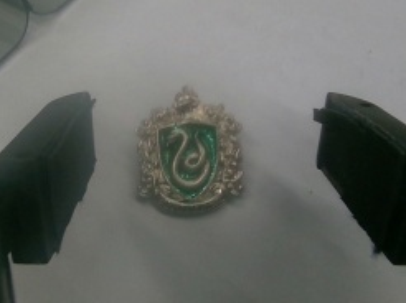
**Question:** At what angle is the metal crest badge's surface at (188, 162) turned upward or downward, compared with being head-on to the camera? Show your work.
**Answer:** Normal (right, down, forward): [0.01, -0.26, -0.97]
Result: Up by 13 degrees

